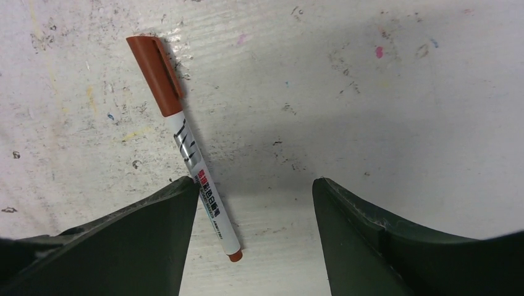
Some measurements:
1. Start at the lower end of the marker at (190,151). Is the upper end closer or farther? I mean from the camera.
Closer
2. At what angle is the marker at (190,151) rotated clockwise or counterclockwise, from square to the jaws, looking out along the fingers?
21° counterclockwise
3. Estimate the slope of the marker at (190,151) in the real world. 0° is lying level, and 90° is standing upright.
2°
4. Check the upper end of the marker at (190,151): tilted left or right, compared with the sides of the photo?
Left
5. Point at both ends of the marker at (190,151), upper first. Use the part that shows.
(142,33) and (236,261)
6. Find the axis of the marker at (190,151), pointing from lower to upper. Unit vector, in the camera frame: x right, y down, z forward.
(-0.31, -0.91, -0.28)
